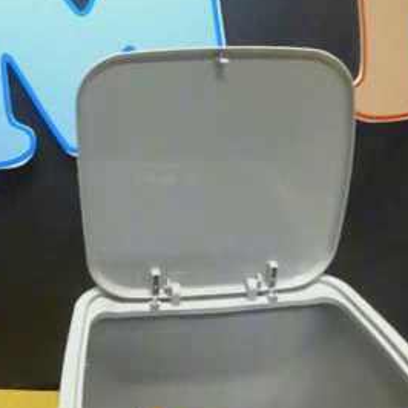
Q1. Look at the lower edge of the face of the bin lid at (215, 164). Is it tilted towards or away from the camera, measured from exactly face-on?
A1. Away

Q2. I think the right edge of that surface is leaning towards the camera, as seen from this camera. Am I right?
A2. No

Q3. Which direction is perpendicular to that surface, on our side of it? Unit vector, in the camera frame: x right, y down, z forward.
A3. (0.17, 0.38, -0.91)

